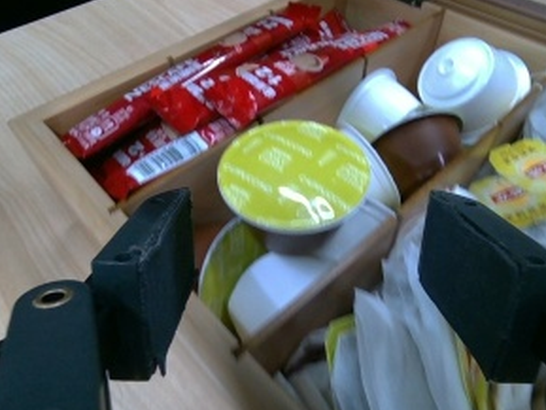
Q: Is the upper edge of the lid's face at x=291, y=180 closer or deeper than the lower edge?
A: Deeper
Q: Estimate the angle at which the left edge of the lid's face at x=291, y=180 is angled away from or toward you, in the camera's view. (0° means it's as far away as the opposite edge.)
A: 0°
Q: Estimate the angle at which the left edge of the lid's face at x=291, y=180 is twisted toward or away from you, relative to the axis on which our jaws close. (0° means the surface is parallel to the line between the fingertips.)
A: 2° away from me
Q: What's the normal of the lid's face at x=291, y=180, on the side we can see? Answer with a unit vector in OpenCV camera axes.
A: [-0.04, -0.64, -0.77]
